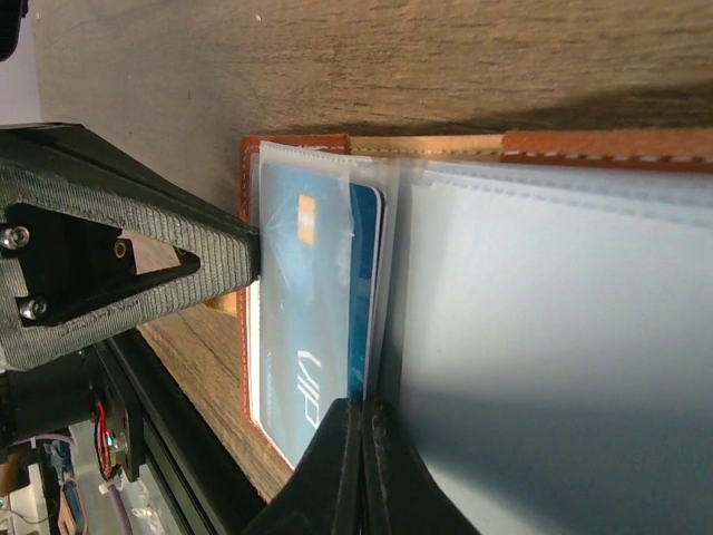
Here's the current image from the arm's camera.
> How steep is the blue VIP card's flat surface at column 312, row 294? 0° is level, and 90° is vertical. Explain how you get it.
Normal (right, down, forward): [-0.79, 0.10, -0.60]
Up: [-0.75, 0.12, -0.66]
Result: 4 degrees.
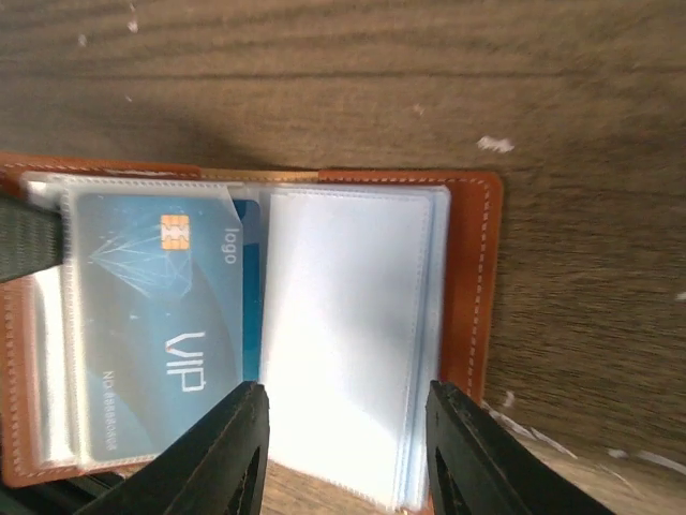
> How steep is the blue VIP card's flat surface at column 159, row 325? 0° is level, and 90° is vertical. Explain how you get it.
Normal (right, down, forward): [0.34, 0.14, -0.93]
Up: [-0.40, 0.04, -0.91]
Result: 44 degrees.
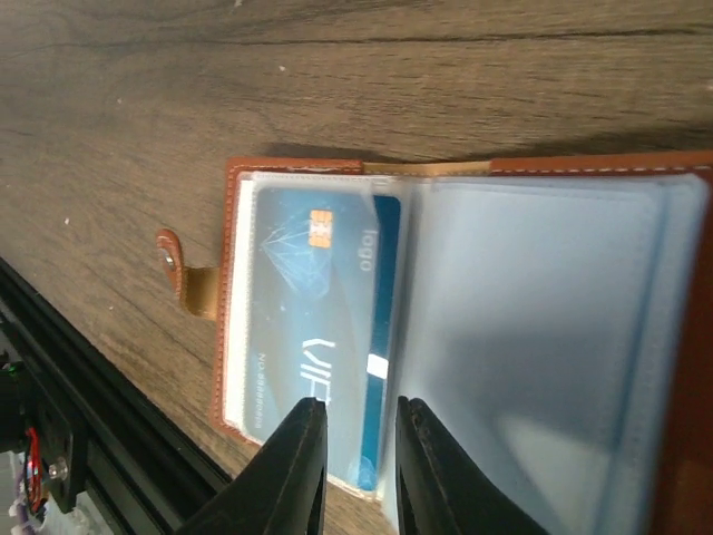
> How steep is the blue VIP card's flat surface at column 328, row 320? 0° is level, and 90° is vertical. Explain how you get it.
Normal (right, down, forward): [-0.61, 0.03, -0.79]
Up: [-0.62, 0.04, -0.78]
Result: 1 degree.
